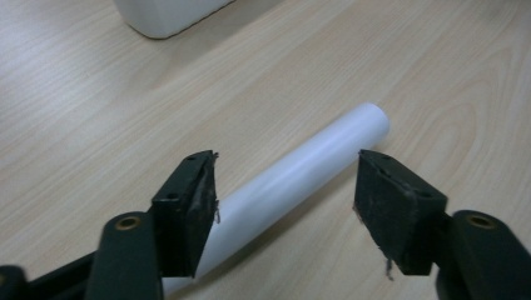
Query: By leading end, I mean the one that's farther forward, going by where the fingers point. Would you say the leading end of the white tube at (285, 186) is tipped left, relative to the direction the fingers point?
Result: No.
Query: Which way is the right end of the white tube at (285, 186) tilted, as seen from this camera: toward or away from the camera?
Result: Away.
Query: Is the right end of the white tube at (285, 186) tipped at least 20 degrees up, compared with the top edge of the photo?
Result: Yes.
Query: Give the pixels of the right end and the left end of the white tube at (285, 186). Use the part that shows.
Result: (381, 109) and (188, 263)
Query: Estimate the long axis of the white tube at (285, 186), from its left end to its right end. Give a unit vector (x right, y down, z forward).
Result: (0.77, -0.56, 0.29)
